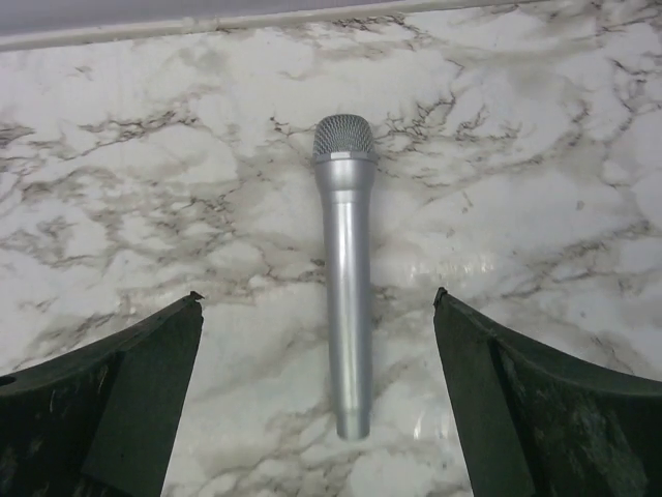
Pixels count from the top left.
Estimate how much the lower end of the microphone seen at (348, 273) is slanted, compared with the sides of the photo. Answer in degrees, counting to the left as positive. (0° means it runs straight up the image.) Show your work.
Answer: Ends: lower (353, 439); upper (344, 114)
Result: -2
